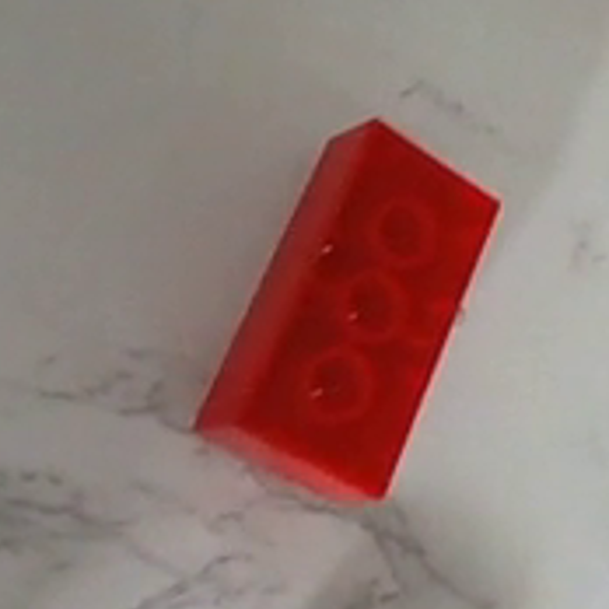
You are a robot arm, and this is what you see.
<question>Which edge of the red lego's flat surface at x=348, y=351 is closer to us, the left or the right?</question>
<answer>The left edge.</answer>
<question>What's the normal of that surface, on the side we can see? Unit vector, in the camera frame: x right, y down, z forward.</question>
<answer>[0.45, -0.14, -0.88]</answer>
